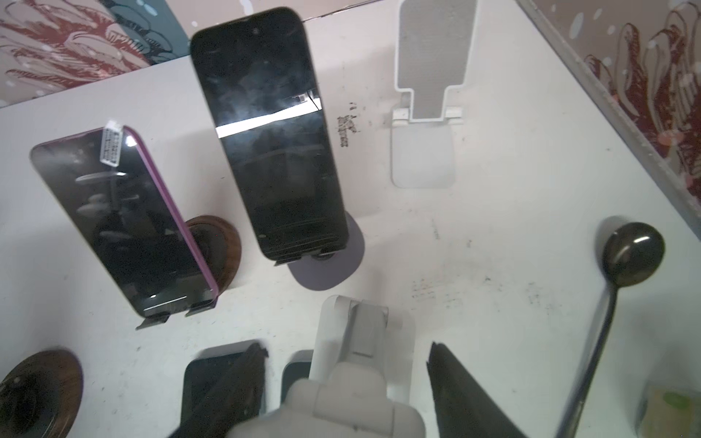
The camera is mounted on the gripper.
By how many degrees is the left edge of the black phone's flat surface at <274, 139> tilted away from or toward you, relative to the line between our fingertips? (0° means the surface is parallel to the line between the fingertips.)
away by 2 degrees

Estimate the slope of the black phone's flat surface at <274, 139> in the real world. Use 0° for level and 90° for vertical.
45 degrees

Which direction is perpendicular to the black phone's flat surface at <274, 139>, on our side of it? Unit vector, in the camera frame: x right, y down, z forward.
x=-0.02, y=0.39, z=-0.92

